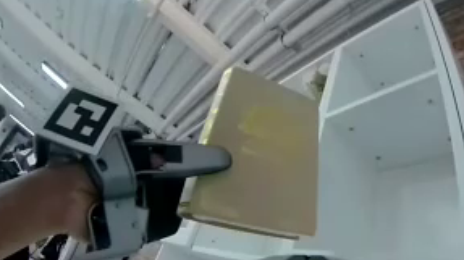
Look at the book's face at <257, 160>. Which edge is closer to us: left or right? the left edge
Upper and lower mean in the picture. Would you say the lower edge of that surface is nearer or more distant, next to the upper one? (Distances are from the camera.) nearer
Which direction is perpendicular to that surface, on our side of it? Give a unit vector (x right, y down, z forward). (0.32, -0.41, -0.86)
